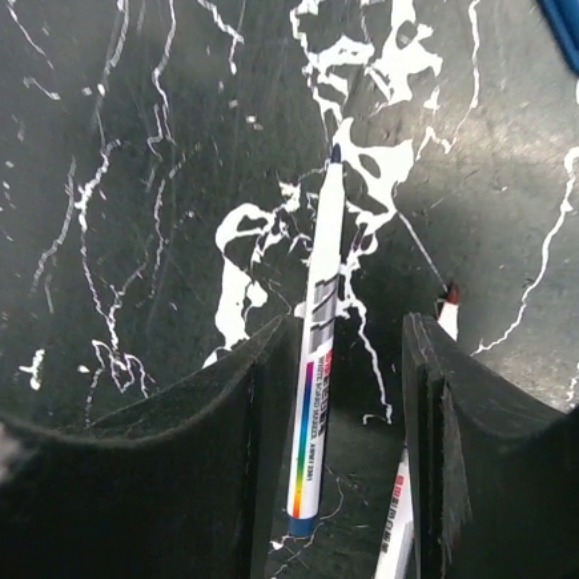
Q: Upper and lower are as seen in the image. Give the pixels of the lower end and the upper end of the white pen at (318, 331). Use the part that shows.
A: (300, 536) and (336, 144)
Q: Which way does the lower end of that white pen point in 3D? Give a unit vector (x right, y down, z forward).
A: x=-0.08, y=0.99, z=0.13
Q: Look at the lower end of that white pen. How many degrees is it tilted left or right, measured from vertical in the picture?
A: Left by 5 deg
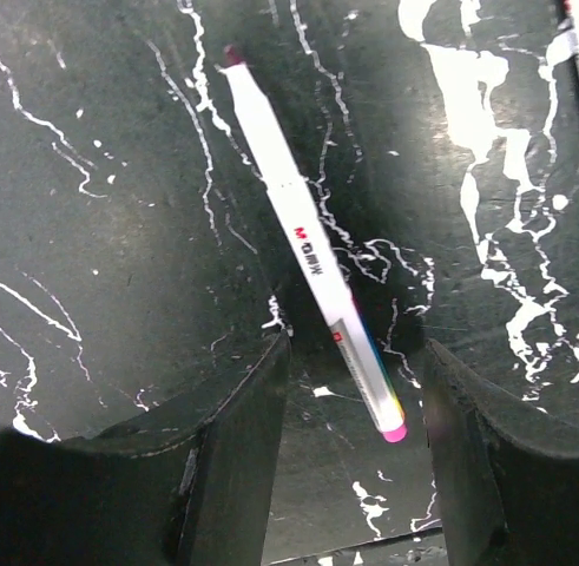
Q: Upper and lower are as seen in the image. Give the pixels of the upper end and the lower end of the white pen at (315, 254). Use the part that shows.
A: (225, 51) and (398, 441)
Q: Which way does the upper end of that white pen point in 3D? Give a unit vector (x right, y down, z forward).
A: x=-0.40, y=-0.82, z=-0.40
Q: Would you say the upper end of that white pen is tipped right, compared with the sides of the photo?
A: No
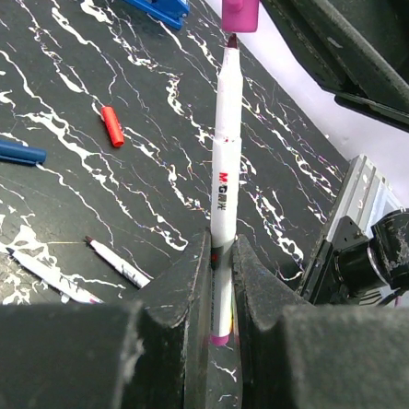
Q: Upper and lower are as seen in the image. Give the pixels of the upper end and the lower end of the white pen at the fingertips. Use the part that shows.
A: (231, 34) and (218, 345)
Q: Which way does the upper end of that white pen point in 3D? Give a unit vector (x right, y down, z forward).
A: x=0.01, y=-0.88, z=-0.47
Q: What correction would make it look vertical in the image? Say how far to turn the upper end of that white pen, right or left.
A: Turn it left by 2 deg
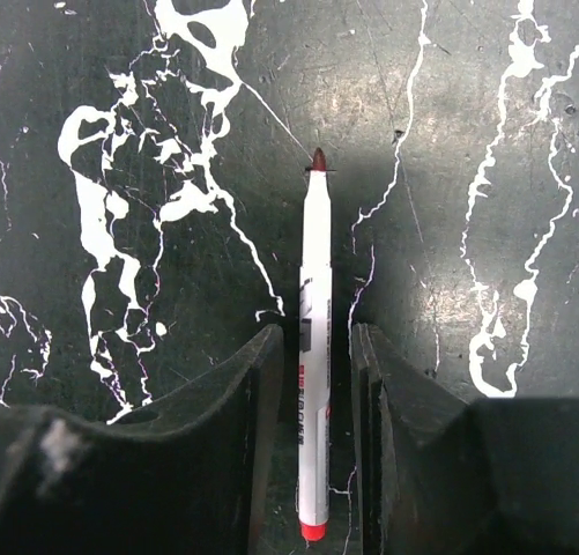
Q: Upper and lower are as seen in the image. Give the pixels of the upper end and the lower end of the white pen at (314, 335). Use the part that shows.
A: (318, 148) and (311, 540)
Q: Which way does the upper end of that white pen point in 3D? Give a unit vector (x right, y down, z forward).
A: x=0.01, y=-0.98, z=-0.22
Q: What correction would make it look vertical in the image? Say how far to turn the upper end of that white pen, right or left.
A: Turn it left by 1 deg
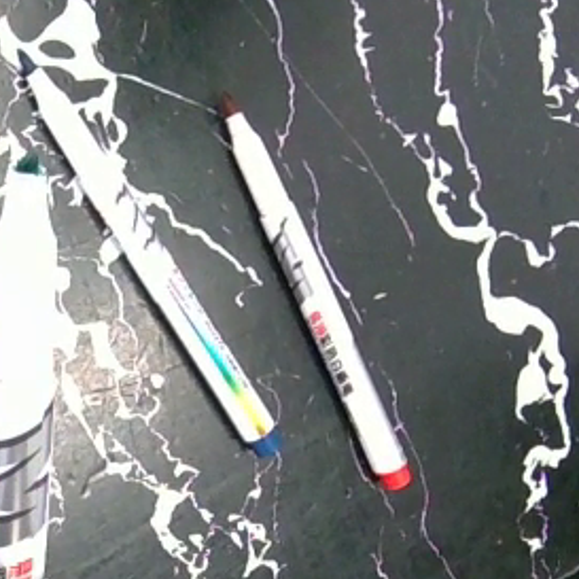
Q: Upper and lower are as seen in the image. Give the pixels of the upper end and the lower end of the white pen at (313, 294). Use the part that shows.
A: (225, 95) and (399, 489)
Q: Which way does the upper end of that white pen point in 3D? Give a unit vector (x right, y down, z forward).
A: x=-0.41, y=-0.88, z=-0.26
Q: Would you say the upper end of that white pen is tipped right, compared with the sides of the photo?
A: No
